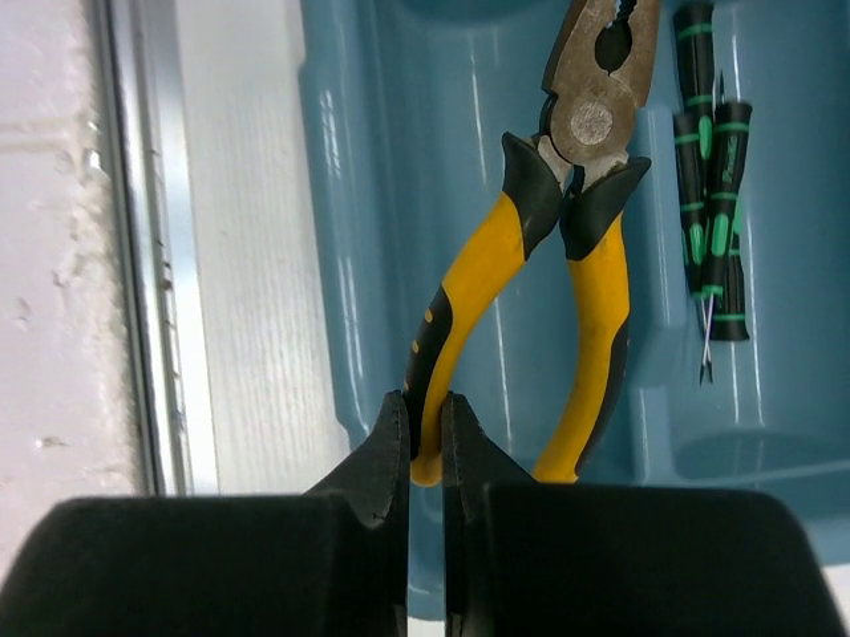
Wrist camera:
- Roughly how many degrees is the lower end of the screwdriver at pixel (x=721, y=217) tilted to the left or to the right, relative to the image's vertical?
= Left by 6 deg
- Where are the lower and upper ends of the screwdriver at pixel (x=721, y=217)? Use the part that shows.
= (x=709, y=324) and (x=734, y=101)
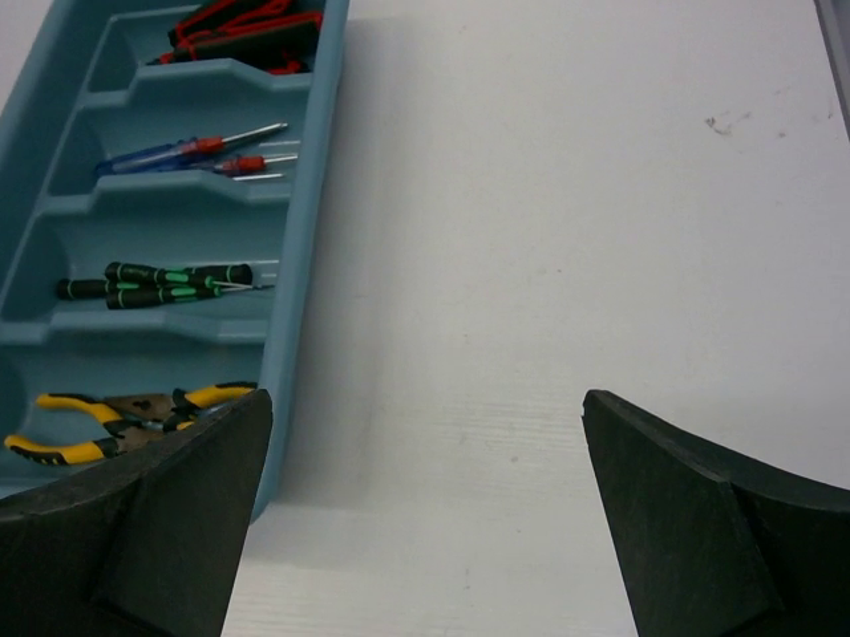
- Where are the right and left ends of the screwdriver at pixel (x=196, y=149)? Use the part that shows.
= (x=288, y=127) and (x=95, y=173)
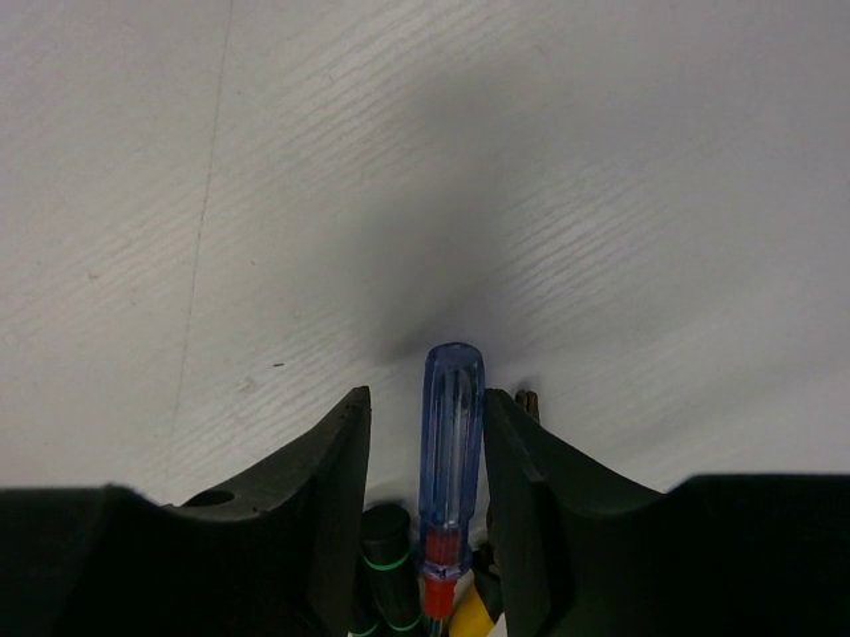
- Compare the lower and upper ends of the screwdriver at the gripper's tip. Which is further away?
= Lower
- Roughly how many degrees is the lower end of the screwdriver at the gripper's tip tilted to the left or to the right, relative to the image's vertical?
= Left by 3 deg
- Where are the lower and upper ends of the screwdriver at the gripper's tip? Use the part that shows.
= (x=440, y=636) and (x=456, y=342)
